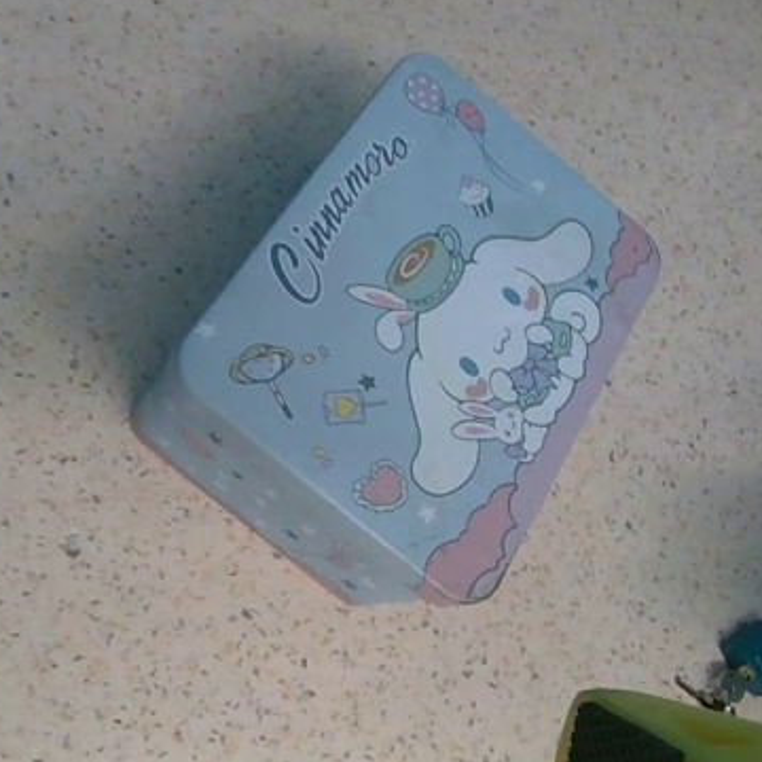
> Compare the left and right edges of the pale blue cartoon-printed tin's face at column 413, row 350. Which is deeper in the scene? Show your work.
Normal (right, down, forward): x=0.49, y=-0.29, z=-0.82
Result: The right edge
